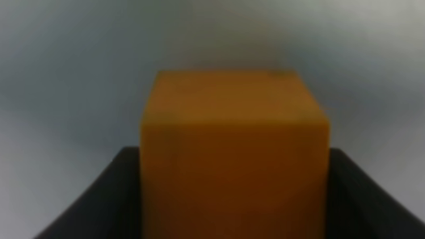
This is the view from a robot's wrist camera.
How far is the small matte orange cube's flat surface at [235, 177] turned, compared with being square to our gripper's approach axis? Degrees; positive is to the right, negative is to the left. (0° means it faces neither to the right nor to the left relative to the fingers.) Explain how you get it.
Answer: Normal (right, down, forward): x=0.03, y=0.30, z=-0.95
Fingers: x=0.01, y=-0.52, z=0.85
Result: 2
